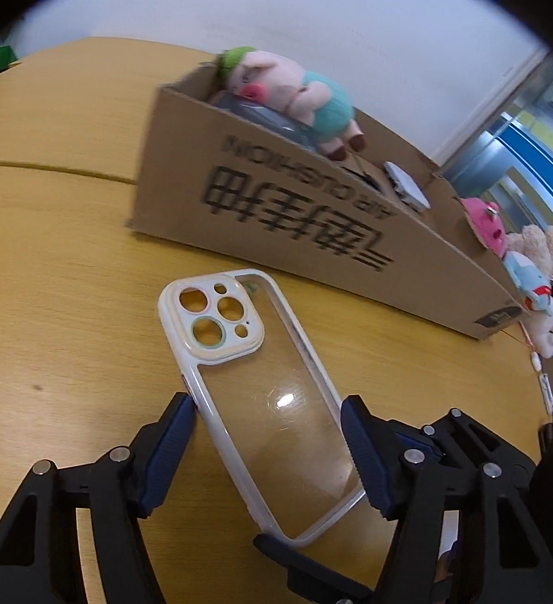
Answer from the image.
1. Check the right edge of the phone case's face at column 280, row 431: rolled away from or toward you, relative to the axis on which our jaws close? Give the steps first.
Normal (right, down, forward): [0.47, -0.51, -0.73]
Line between the fingertips: [1.00, 0.01, 0.04]
Result: Away
